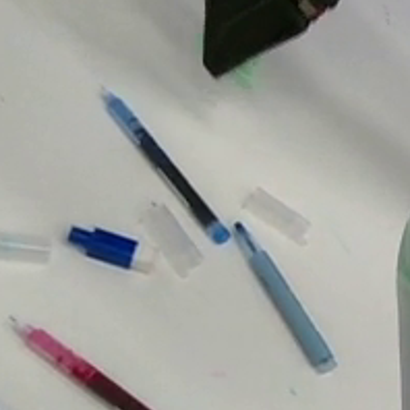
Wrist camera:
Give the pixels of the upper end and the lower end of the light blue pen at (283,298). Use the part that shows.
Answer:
(235,224) and (330,370)
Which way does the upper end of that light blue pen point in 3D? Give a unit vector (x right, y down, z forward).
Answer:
(-0.44, -0.74, 0.51)
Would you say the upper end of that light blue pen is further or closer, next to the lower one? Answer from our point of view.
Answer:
further
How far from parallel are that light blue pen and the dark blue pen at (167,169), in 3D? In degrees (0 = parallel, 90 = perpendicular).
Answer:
8°
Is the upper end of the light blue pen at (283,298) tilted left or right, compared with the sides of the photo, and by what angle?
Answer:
left by 33°
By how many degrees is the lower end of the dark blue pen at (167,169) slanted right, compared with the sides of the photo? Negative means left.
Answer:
39
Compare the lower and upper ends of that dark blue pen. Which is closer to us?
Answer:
the lower end
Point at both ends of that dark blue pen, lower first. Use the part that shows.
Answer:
(226,242) and (103,90)
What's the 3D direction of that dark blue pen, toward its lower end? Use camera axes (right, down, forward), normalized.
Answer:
(0.55, 0.71, -0.43)
